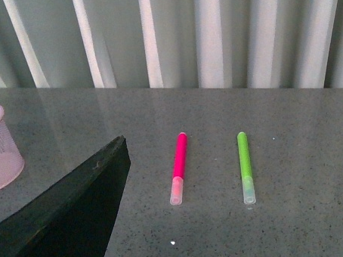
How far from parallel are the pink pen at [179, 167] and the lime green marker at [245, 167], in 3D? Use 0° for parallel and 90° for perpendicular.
1°

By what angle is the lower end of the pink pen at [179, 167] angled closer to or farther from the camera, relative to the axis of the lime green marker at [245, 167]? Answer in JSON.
{"direction": "none", "degrees": 0}

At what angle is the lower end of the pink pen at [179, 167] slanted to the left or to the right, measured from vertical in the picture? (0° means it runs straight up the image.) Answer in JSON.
{"direction": "left", "degrees": 6}

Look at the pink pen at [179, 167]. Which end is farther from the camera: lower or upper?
upper

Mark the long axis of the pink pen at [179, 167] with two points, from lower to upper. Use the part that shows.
[175, 204] and [182, 132]

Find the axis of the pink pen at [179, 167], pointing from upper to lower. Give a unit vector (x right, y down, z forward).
(-0.09, 0.64, -0.76)

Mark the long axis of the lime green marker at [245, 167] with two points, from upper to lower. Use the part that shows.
[241, 132] and [250, 203]

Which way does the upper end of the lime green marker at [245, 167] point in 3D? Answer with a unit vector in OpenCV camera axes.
(0.11, -0.63, 0.77)

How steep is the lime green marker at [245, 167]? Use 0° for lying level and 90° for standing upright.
2°

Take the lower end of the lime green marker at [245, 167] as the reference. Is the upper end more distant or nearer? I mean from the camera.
more distant

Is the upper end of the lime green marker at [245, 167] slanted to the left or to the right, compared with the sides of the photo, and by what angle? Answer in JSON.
{"direction": "left", "degrees": 7}

